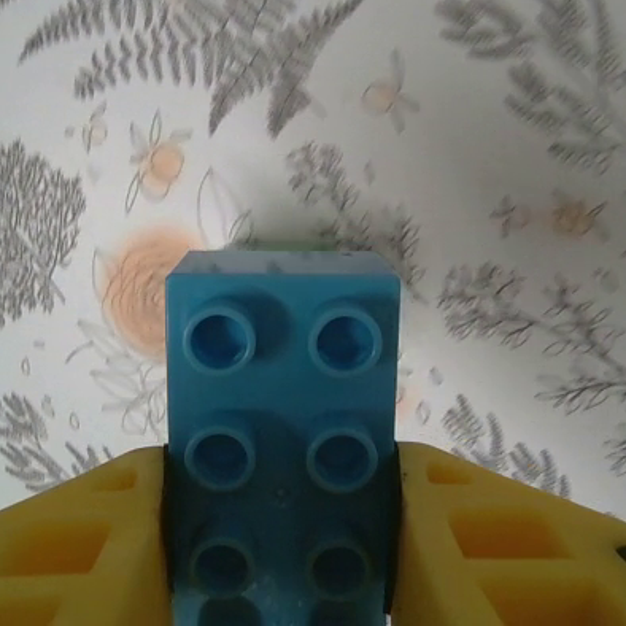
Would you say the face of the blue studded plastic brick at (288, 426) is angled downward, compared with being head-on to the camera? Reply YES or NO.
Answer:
YES
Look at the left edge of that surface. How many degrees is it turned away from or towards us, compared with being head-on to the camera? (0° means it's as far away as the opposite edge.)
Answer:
0 degrees
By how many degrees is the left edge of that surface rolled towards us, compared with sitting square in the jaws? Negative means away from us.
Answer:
-1
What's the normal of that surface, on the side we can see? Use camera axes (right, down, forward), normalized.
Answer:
x=0.04, y=0.17, z=-0.98
